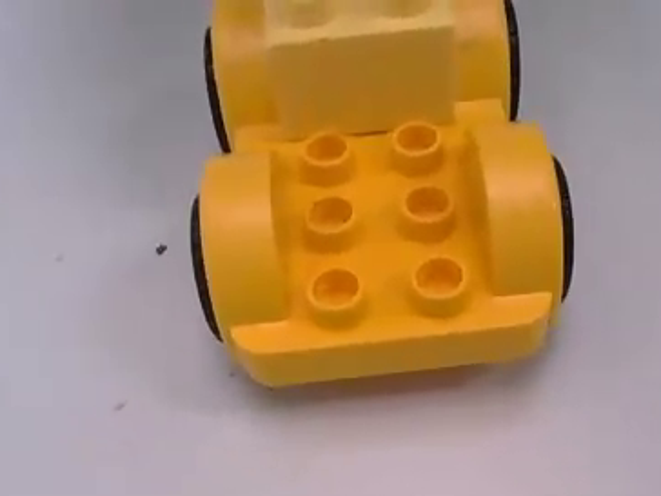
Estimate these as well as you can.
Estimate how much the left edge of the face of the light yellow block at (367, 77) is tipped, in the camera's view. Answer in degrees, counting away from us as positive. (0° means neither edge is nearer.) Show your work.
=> Normal (right, down, forward): [0.02, 0.66, -0.75]
Result: -3
